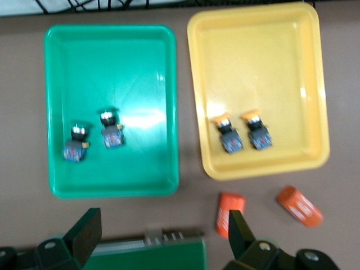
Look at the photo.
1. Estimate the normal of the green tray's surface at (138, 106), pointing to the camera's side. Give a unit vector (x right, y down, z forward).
[0.04, 0.02, -1.00]
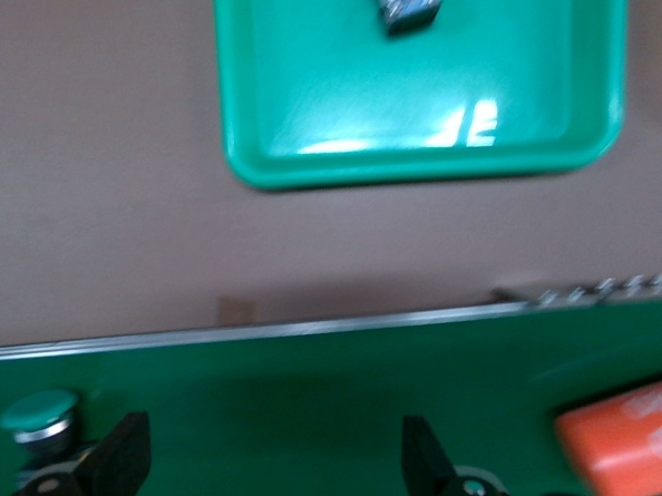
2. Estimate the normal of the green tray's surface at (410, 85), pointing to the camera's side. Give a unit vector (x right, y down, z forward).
[-0.06, 0.05, -1.00]
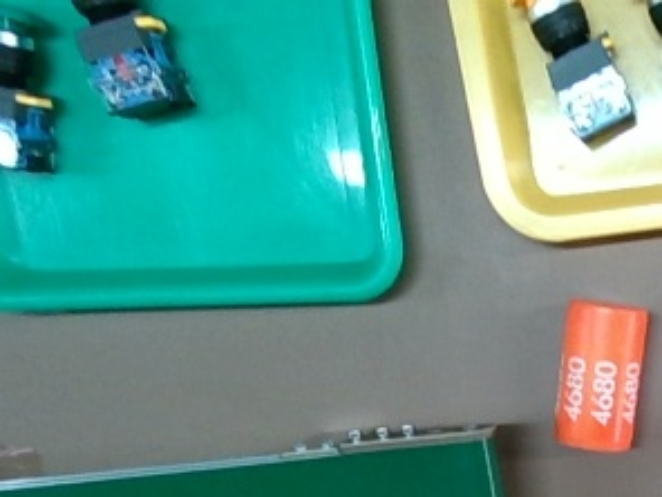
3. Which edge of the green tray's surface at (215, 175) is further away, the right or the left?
Left.
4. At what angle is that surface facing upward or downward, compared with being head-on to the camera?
3° up.
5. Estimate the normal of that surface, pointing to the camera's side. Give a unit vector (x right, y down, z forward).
[-0.37, 0.00, -0.93]
